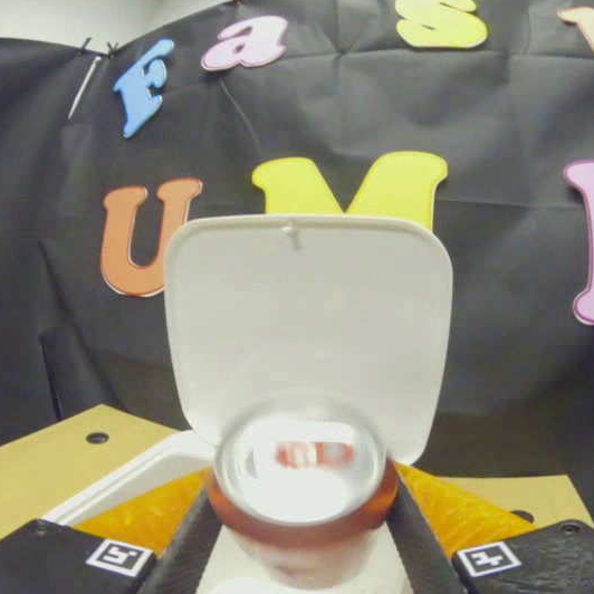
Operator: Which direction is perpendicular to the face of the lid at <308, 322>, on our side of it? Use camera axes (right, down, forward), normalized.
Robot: x=-0.30, y=0.14, z=-0.94
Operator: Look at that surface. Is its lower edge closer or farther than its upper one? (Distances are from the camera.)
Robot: farther
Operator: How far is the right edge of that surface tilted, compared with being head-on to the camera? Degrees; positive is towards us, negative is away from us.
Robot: 16
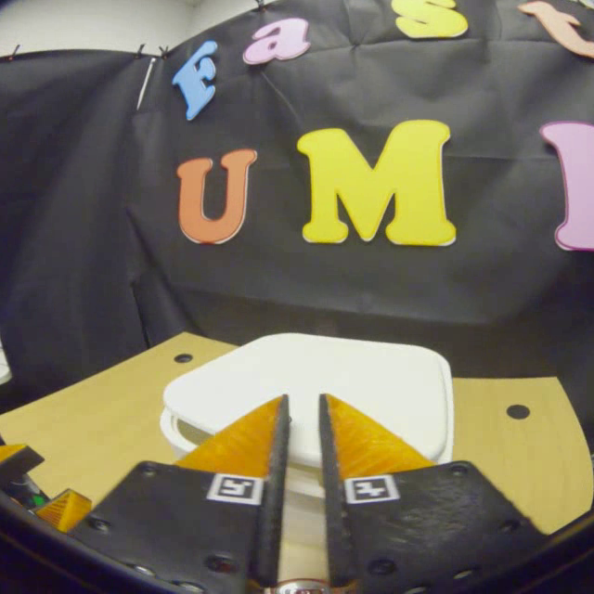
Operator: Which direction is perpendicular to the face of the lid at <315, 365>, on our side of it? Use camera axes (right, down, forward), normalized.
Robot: x=-0.09, y=-0.96, z=-0.27
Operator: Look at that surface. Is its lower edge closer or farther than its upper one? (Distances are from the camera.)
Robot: closer
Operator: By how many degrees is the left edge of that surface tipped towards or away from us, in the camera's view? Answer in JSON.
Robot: {"direction": "away", "degrees": 8}
